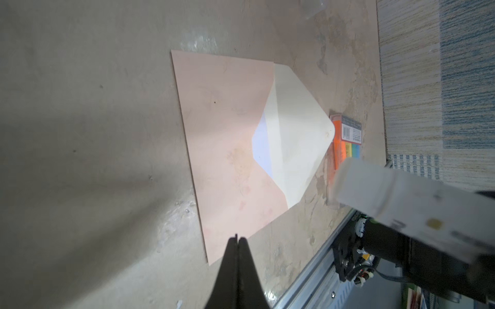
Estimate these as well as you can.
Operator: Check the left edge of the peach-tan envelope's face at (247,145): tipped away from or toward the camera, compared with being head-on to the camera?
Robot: Toward the camera
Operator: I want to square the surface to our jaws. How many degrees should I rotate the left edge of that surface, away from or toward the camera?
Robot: Turn it 37 degrees away from the camera
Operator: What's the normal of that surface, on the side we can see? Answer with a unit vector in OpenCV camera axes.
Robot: (0.65, 0.02, -0.76)
